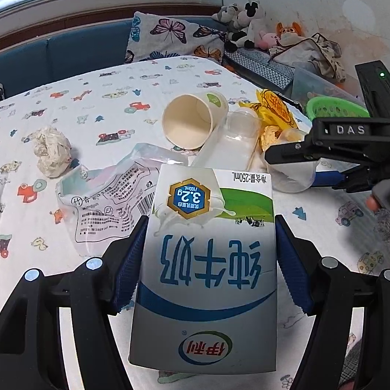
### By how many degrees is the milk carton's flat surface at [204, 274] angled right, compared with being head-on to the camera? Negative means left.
2

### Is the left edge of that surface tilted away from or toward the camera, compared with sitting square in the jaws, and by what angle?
3 deg toward

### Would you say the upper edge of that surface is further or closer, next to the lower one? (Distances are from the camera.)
further

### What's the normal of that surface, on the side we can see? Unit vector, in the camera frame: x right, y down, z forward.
[0.01, -0.51, -0.86]

